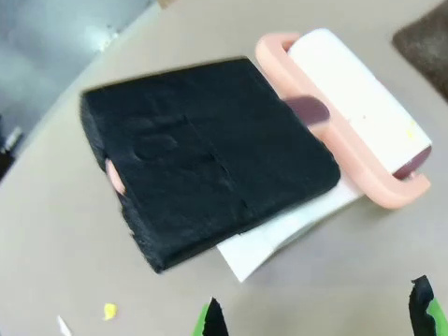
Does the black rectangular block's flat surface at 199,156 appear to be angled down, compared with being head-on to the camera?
no
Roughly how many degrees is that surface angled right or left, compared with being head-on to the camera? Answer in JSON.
{"direction": "right", "degrees": 9}
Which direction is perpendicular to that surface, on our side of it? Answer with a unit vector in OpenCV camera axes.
[0.18, -0.58, -0.79]
